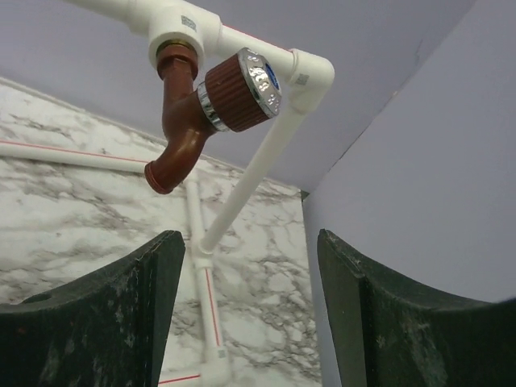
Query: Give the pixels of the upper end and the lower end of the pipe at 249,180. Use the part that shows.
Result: 296,109 and 203,252
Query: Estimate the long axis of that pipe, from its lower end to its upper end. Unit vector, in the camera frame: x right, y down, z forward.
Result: (0.43, -0.60, -0.68)
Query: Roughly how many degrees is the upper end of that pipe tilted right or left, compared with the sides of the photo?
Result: 33° right
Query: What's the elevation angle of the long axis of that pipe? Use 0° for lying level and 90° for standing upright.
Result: 88°
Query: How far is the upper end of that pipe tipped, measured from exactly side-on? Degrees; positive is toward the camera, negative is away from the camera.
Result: 45
